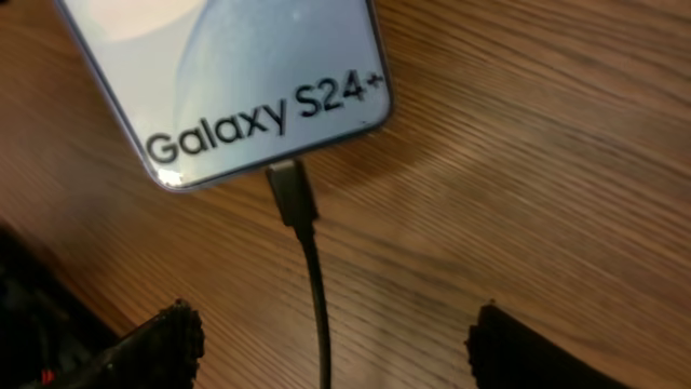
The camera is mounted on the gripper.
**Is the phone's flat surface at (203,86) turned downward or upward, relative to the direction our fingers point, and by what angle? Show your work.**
Normal (right, down, forward): (0.05, 0.37, -0.93)
Fingers: (0.00, -0.42, 0.91)
Result: up by 3 degrees

